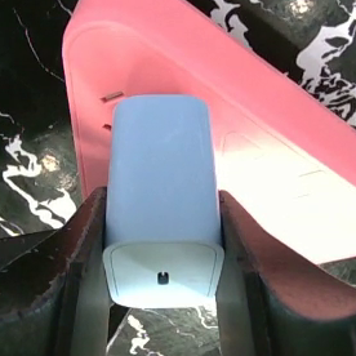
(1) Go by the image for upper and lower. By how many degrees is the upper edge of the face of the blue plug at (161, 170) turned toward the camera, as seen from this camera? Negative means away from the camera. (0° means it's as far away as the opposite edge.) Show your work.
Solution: Normal (right, down, forward): [0.03, -0.55, -0.83]
Result: -34
